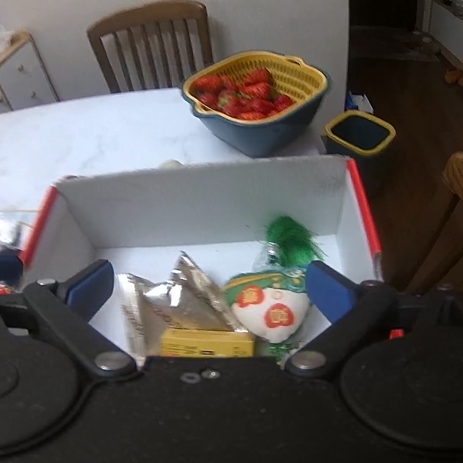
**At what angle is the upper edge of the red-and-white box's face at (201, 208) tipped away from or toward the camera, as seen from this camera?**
47 deg toward

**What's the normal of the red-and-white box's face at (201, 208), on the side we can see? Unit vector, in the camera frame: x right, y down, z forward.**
(0.00, 0.78, -0.63)

